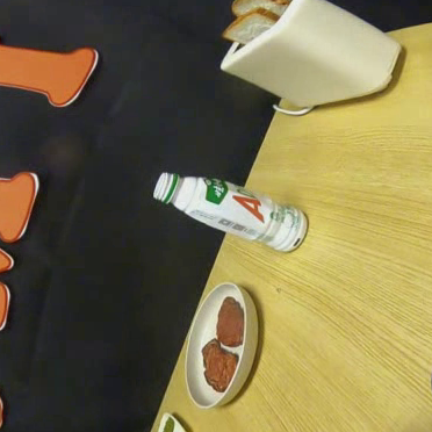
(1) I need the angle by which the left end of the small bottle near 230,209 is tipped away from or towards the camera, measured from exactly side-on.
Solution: towards by 13°
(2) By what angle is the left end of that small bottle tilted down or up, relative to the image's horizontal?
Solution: up by 20°
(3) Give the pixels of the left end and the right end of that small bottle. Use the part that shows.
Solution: 155,184 and 303,238
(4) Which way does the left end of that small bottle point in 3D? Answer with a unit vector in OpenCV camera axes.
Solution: [-0.91, -0.37, -0.20]
